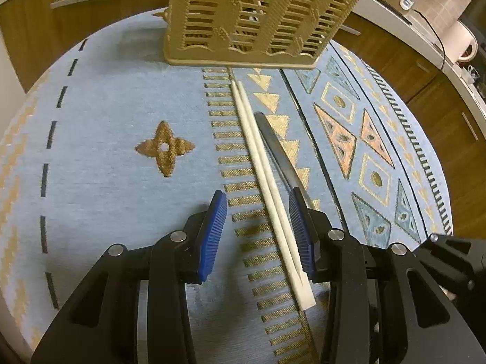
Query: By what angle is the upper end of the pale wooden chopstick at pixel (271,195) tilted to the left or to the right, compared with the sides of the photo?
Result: Left by 18 degrees
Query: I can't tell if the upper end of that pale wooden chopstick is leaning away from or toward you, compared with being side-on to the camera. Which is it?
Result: Away
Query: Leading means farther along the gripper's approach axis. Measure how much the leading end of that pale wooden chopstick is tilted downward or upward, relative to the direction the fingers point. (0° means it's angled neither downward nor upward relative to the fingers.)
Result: Up by 49 degrees
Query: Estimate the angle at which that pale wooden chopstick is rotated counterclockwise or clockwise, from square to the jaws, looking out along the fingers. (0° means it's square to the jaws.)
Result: CCW by 21 degrees
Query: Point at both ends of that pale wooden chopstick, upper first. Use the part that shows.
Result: (235,80) and (308,308)
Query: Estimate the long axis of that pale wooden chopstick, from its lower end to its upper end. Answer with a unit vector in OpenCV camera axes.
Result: [-0.26, -0.93, 0.27]
